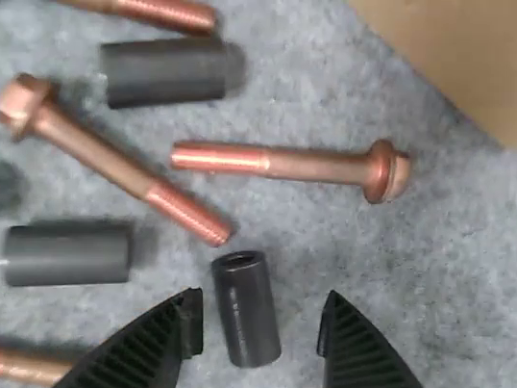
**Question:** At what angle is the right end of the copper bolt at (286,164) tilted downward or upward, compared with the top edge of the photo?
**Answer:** Down by 5 degrees.

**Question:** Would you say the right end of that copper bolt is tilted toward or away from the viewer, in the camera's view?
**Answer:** Away.

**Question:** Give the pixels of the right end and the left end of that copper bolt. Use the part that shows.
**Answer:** (410,175) and (170,153)

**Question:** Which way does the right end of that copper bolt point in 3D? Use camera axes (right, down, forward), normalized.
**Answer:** [0.98, 0.08, 0.19]

